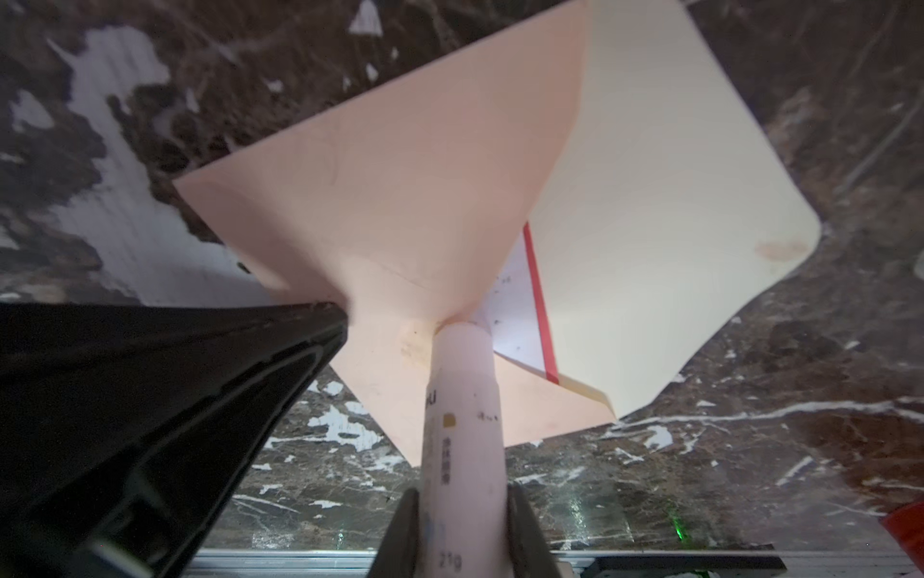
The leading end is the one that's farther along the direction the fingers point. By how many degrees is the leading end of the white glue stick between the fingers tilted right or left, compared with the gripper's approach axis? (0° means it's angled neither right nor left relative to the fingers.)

1° right

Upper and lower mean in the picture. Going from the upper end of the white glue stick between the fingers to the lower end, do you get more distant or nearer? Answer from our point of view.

nearer

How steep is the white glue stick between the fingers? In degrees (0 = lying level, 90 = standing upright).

84°

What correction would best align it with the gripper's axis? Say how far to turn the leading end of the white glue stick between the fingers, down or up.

turn it 17° down

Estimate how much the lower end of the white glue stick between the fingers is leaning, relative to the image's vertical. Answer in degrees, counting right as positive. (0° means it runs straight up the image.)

0

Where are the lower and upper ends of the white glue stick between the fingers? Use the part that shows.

(464, 577) and (464, 322)

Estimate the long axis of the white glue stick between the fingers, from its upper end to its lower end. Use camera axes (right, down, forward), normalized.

(0.00, 0.69, -0.72)

